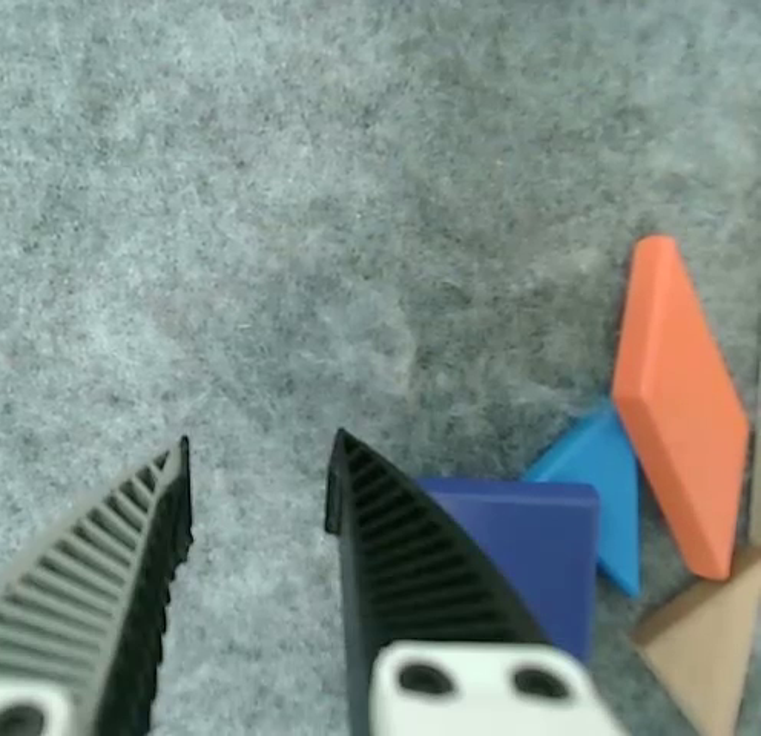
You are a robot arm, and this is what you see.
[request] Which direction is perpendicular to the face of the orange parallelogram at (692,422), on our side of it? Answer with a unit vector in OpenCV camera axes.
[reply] x=0.61, y=0.03, z=-0.79
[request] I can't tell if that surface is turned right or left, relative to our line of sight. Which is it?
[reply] right
